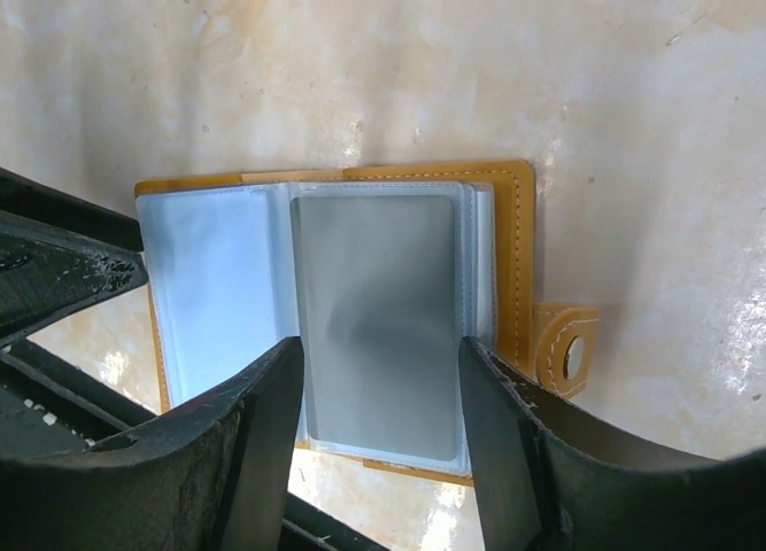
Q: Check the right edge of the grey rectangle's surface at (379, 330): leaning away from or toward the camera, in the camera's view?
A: Toward.
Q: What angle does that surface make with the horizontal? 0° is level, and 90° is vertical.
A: 4 degrees.
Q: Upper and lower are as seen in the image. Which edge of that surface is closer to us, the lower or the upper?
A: The upper edge.
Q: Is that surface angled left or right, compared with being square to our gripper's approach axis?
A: Left.
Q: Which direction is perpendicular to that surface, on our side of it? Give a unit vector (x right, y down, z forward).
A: [-0.39, 0.16, -0.91]
